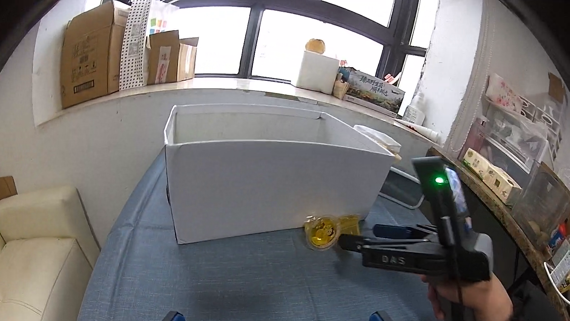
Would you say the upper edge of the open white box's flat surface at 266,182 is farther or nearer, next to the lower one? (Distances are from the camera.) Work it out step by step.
Normal (right, down, forward): [0.38, 0.43, -0.82]
Result: nearer
